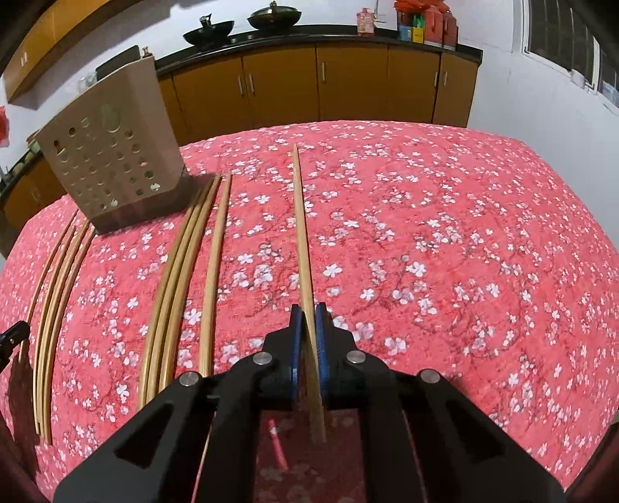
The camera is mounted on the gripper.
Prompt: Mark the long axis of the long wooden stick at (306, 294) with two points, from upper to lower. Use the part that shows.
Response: (295, 144) and (319, 442)

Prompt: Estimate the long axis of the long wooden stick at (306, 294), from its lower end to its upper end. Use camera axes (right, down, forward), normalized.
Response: (-0.08, -0.77, 0.64)

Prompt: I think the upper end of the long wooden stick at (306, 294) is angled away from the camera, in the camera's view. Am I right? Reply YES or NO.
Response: YES

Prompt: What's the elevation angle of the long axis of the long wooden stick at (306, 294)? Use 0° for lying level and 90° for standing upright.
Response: 1 deg

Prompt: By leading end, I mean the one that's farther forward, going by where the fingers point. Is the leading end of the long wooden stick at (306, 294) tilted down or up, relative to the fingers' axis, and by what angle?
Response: up by 35 deg

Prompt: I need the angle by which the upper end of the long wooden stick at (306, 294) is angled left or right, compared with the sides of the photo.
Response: left by 5 deg

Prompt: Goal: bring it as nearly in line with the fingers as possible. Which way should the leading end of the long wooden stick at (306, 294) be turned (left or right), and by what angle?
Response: turn it right by 5 deg

